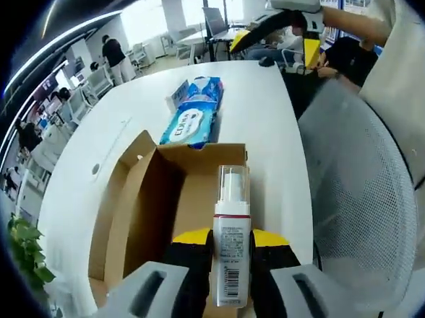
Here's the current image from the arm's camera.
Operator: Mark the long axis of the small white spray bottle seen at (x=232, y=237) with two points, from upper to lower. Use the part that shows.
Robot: (x=232, y=166) and (x=231, y=307)
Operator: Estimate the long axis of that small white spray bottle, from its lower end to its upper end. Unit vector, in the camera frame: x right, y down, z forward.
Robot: (0.07, -0.87, 0.49)
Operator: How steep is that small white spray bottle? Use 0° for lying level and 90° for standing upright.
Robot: 5 degrees
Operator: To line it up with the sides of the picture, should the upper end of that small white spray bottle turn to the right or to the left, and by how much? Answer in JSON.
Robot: {"turn": "left", "degrees": 1}
